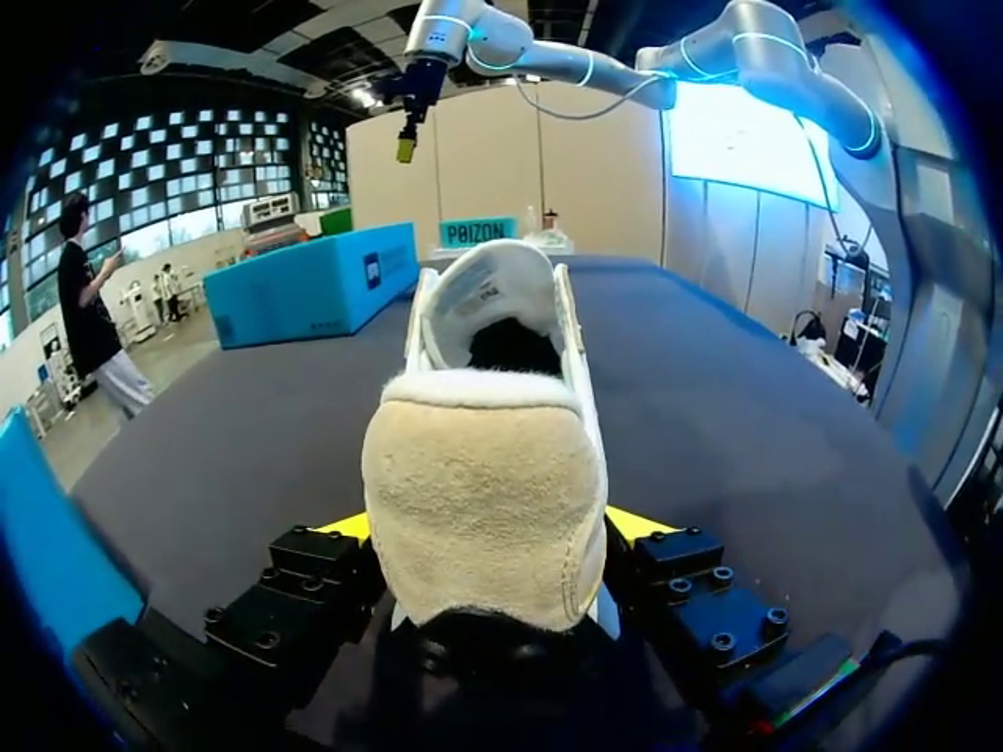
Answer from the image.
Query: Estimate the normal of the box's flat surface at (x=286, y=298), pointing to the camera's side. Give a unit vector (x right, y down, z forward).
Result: x=-0.02, y=0.50, z=-0.86
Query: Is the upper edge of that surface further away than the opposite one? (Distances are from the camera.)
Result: No.
